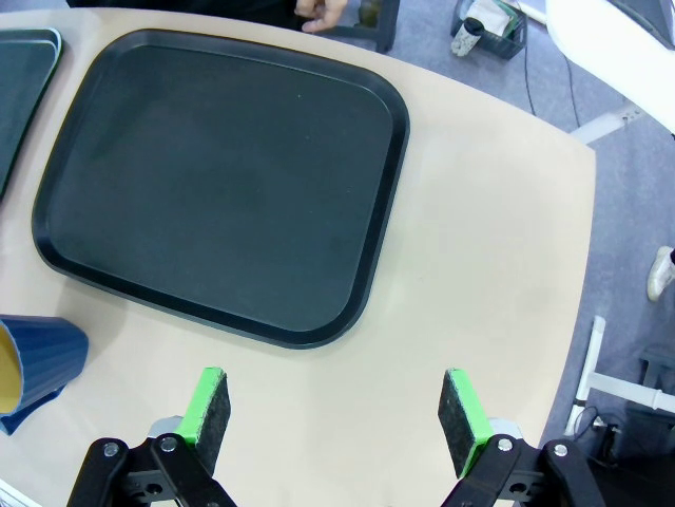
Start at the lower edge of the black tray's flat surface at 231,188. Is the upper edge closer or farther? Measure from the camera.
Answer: farther
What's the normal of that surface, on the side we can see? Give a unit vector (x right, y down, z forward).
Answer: [0.09, -0.08, -0.99]
